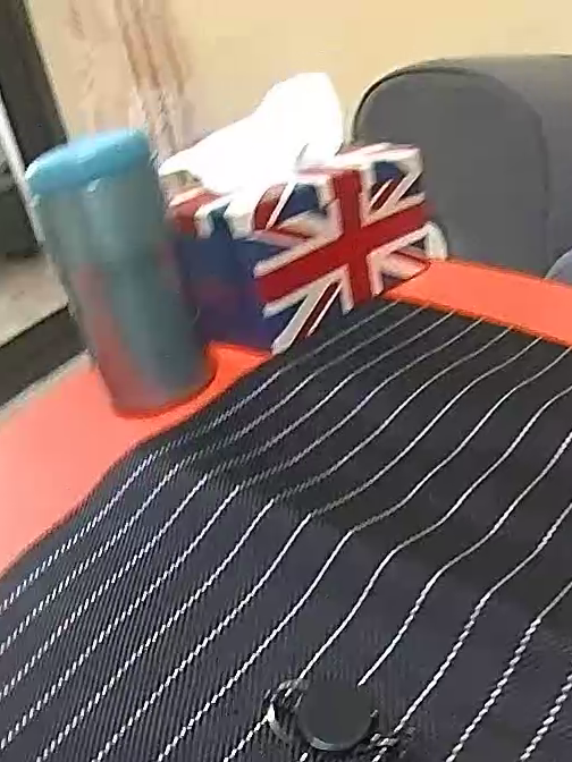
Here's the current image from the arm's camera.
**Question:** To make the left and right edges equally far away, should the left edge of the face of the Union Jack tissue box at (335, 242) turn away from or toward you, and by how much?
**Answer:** Turn it away from me by 50°

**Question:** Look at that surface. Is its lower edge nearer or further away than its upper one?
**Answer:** Further away

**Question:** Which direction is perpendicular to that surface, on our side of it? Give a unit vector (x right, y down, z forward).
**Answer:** x=0.72, y=0.23, z=-0.65

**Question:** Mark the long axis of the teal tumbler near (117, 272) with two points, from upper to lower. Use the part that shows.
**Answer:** (76, 139) and (162, 407)

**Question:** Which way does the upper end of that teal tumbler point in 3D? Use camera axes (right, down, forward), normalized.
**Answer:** x=-0.16, y=-0.85, z=-0.50

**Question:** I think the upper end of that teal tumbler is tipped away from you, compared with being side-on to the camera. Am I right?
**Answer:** No

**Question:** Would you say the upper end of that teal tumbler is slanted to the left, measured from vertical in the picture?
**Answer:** Yes

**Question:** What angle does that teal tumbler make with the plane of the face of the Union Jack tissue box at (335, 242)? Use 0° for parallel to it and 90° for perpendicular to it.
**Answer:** 1°

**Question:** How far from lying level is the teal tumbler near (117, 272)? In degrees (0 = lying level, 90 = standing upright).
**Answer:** 89°

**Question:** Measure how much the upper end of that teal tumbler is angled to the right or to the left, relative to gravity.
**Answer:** To the right by 1°

